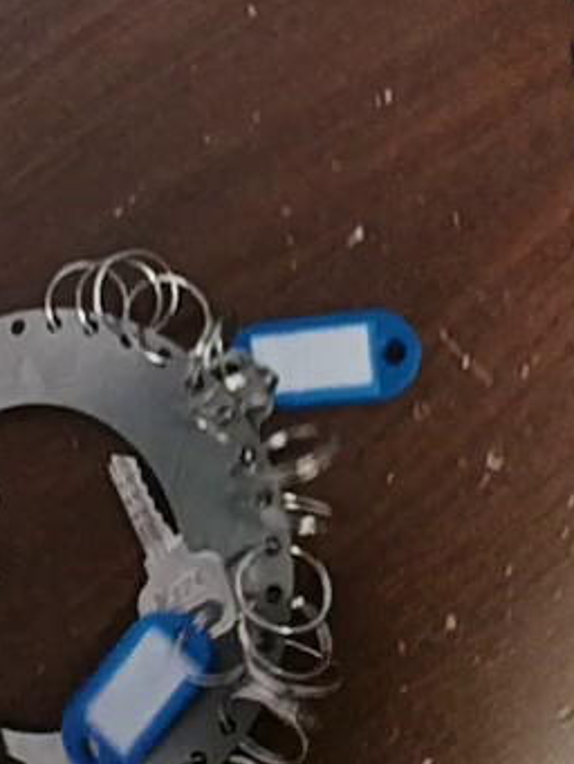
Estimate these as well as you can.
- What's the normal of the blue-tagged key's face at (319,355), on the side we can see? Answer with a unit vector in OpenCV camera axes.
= [-0.22, -0.25, -0.94]
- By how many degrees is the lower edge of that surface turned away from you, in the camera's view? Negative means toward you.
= -17
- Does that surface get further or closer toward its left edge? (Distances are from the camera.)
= Further
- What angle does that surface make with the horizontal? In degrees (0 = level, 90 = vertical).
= 5 degrees
